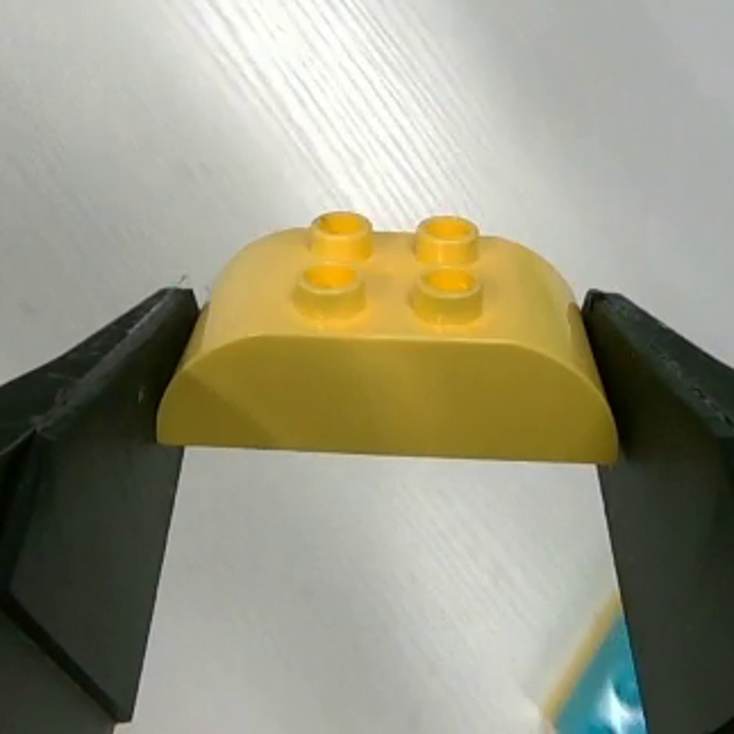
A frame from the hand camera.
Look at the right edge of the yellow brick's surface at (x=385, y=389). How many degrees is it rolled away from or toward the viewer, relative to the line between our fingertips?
2° toward the viewer
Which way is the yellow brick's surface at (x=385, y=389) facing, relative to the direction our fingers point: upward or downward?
upward
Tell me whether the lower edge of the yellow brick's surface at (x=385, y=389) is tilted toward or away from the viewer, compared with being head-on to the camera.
away from the viewer
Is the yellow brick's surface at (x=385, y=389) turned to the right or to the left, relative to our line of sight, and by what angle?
4° to the left
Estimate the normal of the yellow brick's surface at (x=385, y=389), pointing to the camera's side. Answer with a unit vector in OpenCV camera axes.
x=-0.07, y=0.56, z=-0.83
